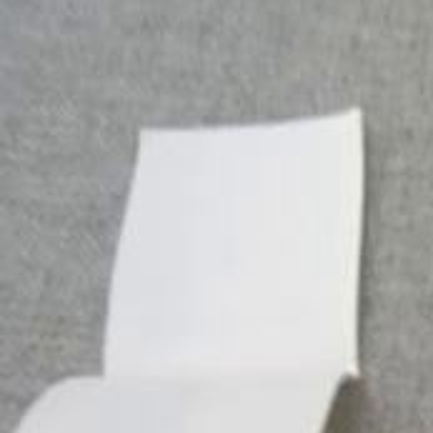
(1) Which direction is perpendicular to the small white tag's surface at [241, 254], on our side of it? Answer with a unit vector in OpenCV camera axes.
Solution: x=-0.33, y=-0.57, z=-0.75
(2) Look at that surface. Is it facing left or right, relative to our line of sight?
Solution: Left.
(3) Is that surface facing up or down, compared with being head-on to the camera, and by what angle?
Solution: Up by 36°.
